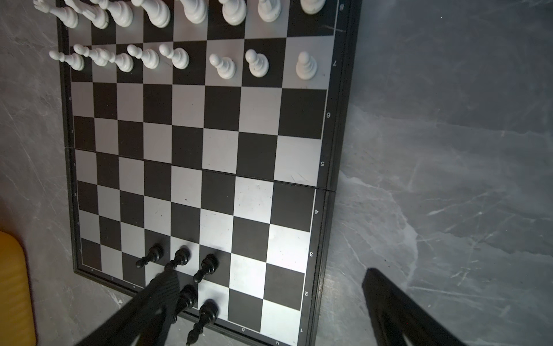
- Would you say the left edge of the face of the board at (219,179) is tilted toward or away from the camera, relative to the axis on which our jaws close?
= Away
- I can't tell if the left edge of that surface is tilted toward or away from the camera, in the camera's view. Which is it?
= Away
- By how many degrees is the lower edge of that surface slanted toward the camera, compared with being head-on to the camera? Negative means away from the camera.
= -12
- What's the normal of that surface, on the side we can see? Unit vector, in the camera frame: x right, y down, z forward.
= x=-0.25, y=0.15, z=-0.96
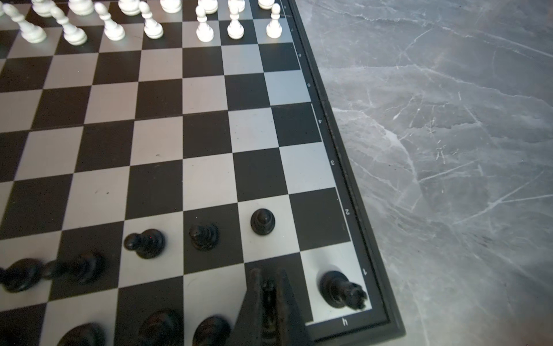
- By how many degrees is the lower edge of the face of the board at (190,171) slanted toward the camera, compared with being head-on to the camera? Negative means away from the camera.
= 23
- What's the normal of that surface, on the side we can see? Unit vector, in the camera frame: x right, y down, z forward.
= x=0.10, y=-0.37, z=-0.92
